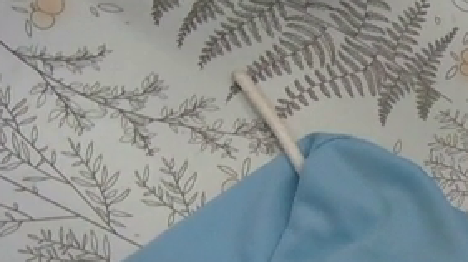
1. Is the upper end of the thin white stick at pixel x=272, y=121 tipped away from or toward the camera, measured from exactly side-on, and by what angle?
Away by 21°
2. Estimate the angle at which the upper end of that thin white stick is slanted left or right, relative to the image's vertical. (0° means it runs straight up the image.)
Left by 34°
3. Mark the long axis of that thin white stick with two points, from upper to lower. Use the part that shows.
x=238, y=70 and x=305, y=169
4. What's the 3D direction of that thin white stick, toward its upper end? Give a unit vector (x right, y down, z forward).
(-0.49, -0.79, 0.36)
